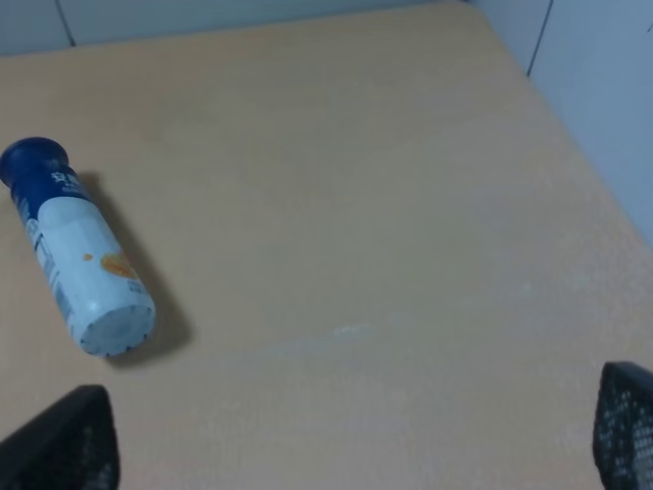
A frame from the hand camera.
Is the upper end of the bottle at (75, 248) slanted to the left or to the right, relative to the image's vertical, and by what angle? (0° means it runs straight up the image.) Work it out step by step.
Ends: upper (21, 140); lower (126, 350)
Result: To the left by 26 deg.
